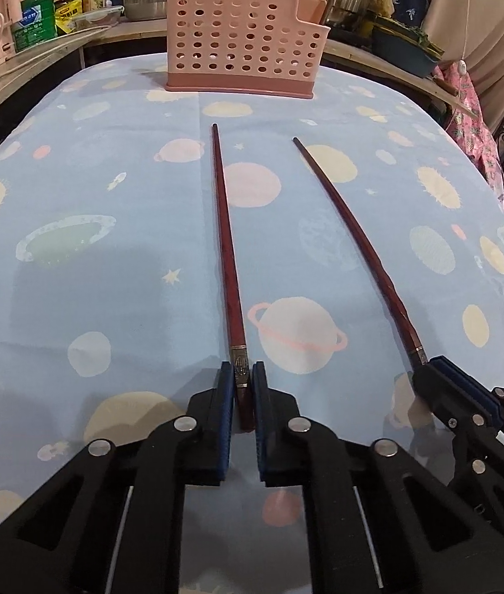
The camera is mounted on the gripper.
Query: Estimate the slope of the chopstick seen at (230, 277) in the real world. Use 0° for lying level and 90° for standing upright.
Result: 1°
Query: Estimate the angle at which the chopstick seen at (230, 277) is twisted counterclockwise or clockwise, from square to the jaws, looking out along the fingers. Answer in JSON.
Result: {"direction": "counterclockwise", "degrees": 9}
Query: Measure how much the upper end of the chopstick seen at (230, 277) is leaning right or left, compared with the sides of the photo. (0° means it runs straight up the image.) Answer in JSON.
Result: {"direction": "left", "degrees": 6}
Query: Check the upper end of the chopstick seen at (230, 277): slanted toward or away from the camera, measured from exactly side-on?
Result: away
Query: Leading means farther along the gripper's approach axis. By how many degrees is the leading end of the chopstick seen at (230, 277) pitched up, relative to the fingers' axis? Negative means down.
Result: 48
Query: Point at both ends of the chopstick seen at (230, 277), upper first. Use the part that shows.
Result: (214, 123) and (248, 431)
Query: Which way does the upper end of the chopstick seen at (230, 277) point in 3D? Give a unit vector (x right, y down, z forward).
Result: (-0.13, -0.89, 0.44)
